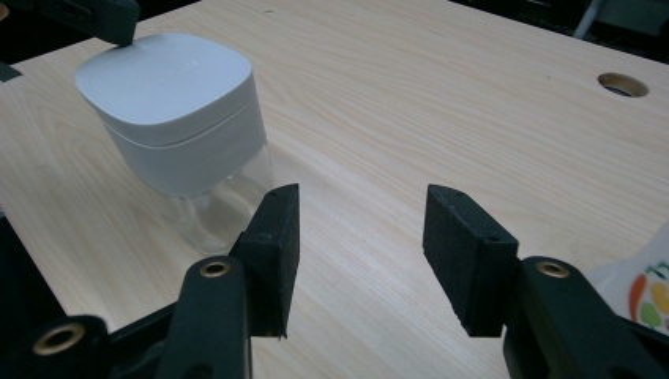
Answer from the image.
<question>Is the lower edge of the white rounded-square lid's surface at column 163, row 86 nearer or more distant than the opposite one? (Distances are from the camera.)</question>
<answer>nearer</answer>
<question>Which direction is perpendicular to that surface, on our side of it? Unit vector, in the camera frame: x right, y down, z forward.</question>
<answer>(0.01, -0.65, -0.76)</answer>
